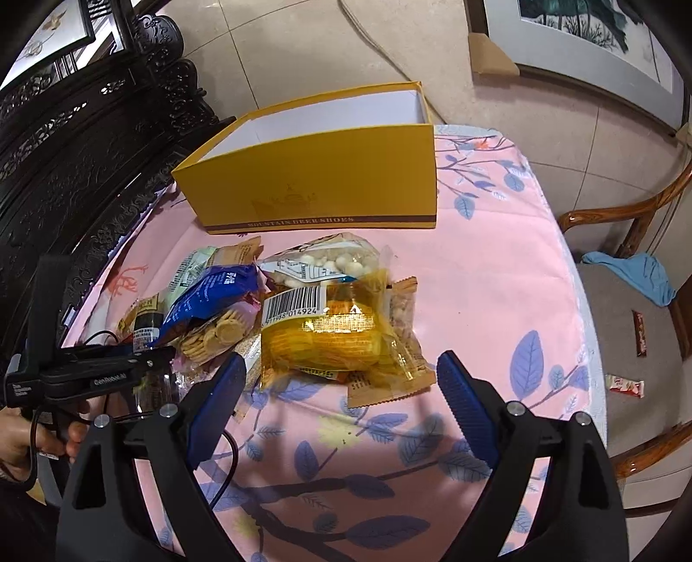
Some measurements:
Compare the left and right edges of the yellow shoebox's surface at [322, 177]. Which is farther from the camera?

left

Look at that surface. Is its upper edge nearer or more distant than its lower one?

nearer

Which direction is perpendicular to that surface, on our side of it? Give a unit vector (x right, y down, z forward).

x=-0.20, y=0.80, z=-0.56

